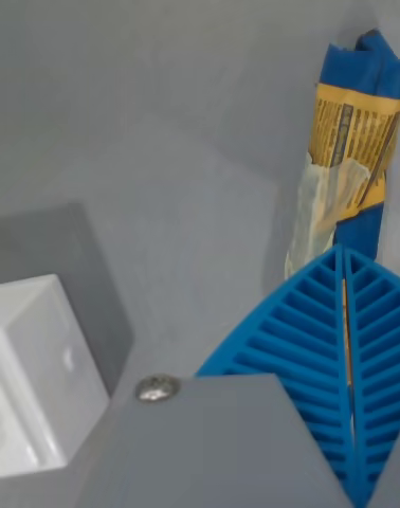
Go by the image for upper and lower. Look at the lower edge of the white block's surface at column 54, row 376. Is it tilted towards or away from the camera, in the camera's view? towards
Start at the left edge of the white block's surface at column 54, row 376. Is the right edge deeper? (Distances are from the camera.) yes
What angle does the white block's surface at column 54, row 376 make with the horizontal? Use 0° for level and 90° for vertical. 88°
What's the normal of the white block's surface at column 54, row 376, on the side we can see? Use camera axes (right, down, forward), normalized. [0.93, -0.18, -0.32]
